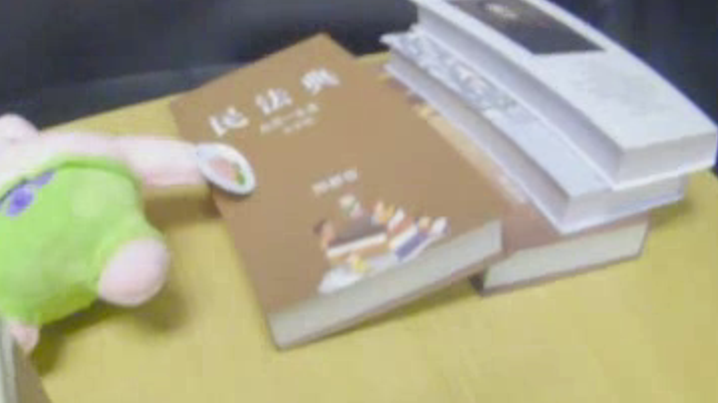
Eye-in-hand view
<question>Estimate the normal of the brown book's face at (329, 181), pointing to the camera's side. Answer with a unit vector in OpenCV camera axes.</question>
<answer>x=-0.16, y=-0.70, z=-0.70</answer>
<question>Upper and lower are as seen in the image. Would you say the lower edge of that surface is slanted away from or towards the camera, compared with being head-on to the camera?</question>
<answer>Towards.</answer>
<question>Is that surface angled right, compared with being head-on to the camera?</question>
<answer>No.</answer>
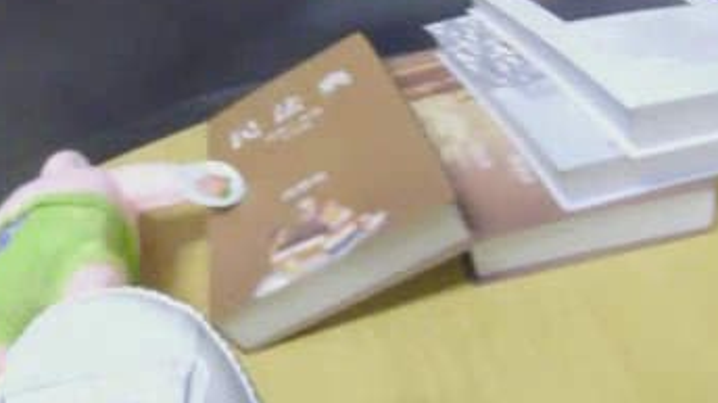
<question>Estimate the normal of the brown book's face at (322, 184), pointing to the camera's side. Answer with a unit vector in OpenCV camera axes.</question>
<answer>x=-0.48, y=-0.65, z=-0.59</answer>
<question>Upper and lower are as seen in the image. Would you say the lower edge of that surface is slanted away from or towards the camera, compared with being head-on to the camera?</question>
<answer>Towards.</answer>
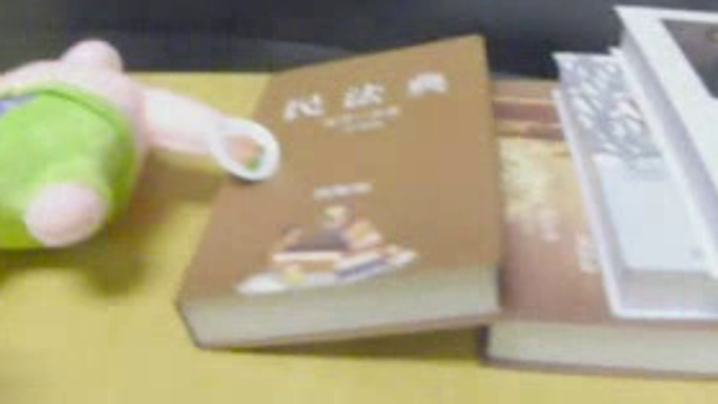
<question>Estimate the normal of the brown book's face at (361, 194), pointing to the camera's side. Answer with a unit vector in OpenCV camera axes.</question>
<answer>x=-0.25, y=-0.79, z=-0.56</answer>
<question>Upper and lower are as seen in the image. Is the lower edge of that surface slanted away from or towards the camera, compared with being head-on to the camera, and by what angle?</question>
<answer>Towards by 55 degrees.</answer>
